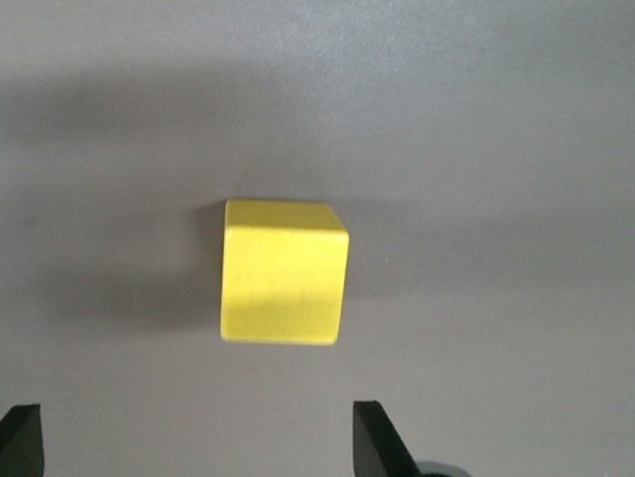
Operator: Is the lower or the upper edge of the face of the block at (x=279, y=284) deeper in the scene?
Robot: Lower.
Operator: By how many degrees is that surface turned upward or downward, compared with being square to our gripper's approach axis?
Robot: 7° down.
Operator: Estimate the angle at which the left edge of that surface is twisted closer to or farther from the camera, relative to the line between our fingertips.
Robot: 1° farther.
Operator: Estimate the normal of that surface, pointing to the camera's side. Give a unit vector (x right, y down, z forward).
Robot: x=0.15, y=0.28, z=-0.95
